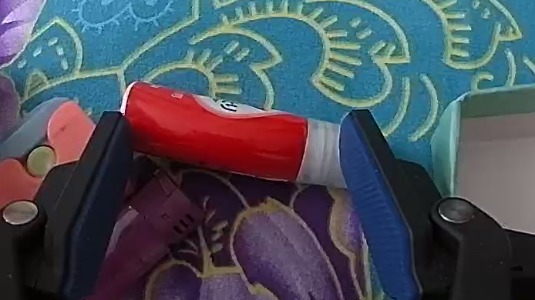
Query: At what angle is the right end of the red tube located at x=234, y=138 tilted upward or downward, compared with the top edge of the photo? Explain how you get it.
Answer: Ends: right x=350, y=160; left x=120, y=111
Result: down by 12 deg
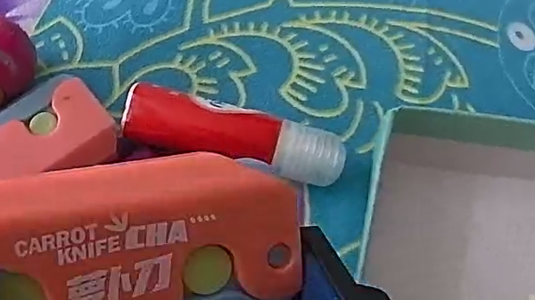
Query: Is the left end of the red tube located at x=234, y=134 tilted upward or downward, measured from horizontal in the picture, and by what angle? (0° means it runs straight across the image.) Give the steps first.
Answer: Ends: left x=124, y=105; right x=343, y=163
Result: up by 15 deg
